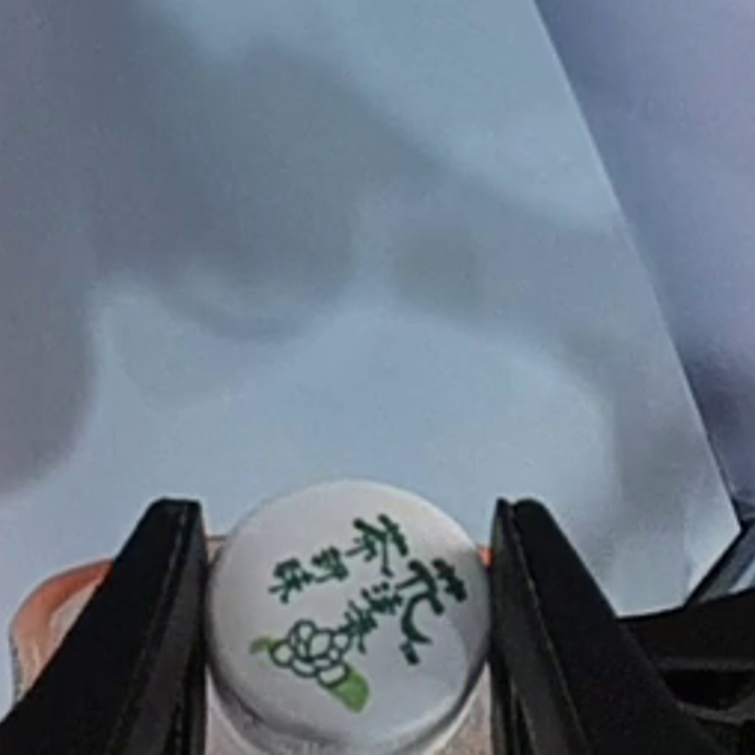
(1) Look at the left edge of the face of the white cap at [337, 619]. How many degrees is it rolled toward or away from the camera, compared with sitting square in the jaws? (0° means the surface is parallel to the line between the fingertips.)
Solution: 3 deg toward
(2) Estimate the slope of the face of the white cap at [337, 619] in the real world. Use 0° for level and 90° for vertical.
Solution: 37 deg
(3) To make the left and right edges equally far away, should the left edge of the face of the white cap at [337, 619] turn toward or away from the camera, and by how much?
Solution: turn it 3 deg away from the camera
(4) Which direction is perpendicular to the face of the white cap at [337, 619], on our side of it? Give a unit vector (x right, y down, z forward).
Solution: (0.08, -0.35, -0.93)
